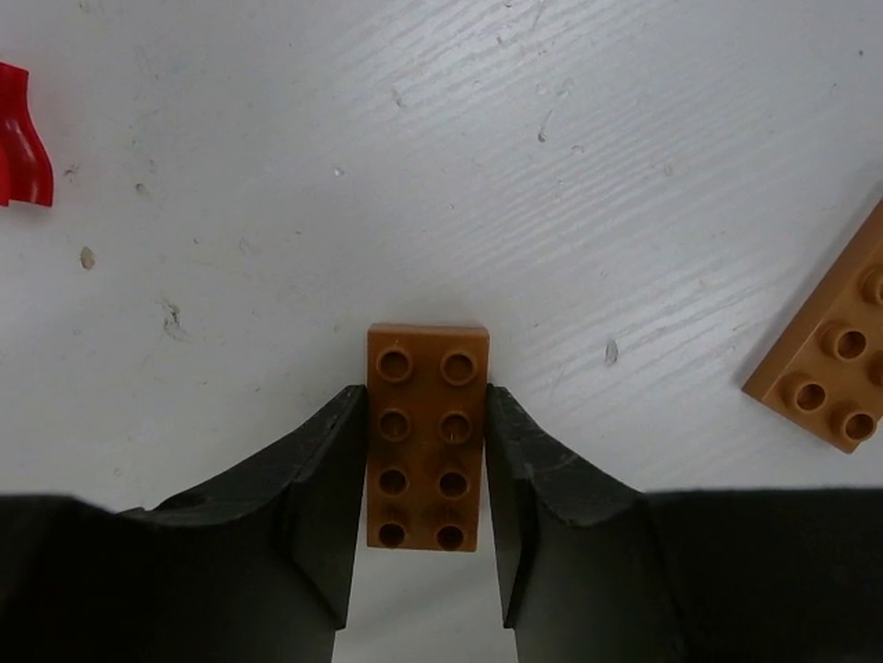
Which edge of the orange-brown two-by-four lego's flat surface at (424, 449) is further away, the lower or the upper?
The lower edge

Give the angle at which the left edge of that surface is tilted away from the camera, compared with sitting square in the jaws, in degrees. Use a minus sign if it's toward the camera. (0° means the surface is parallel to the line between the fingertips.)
0

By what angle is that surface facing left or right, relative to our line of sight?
Left by 2 deg

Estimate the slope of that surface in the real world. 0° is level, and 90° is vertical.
0 deg

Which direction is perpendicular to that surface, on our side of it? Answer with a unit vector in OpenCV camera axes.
x=-0.01, y=0.22, z=-0.98

